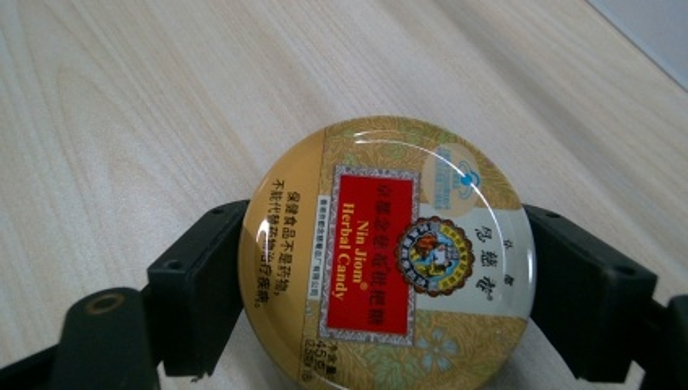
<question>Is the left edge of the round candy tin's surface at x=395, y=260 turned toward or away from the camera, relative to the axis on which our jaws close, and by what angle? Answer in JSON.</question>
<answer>{"direction": "away", "degrees": 2}</answer>
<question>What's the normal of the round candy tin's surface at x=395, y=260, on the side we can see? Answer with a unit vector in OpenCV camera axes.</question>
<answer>(-0.02, -0.26, -0.97)</answer>
